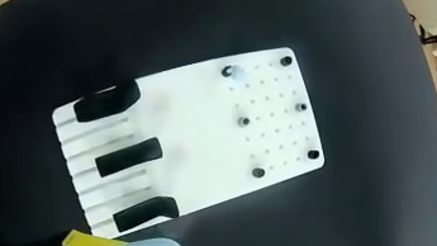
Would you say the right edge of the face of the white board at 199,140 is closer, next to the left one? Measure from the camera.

No

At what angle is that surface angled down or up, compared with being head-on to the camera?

3 degrees up

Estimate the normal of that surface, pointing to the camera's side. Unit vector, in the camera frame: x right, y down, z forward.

[0.26, -0.12, -0.96]

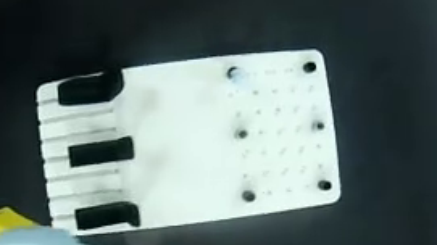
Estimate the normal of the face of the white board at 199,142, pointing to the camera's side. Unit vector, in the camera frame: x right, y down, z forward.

[0.10, -0.09, -0.99]

